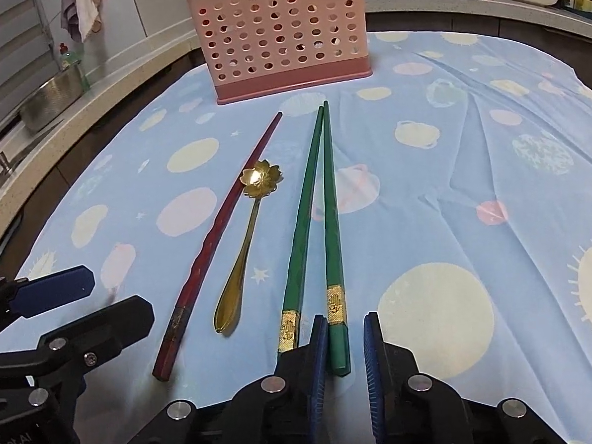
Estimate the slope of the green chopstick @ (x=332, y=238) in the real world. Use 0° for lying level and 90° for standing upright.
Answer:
1°
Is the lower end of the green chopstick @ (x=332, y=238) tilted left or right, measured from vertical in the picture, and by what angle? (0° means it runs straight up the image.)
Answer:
3° right
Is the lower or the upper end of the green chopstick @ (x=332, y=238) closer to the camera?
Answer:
lower
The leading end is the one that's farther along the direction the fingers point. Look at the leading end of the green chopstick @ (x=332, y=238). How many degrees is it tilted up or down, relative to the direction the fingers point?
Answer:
35° up
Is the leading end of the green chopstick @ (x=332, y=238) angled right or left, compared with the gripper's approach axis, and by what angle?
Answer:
5° left
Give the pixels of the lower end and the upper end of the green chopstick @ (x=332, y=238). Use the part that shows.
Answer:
(x=341, y=376) and (x=326, y=101)
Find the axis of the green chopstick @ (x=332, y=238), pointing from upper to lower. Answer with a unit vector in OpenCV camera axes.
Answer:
(-0.04, 0.70, -0.71)
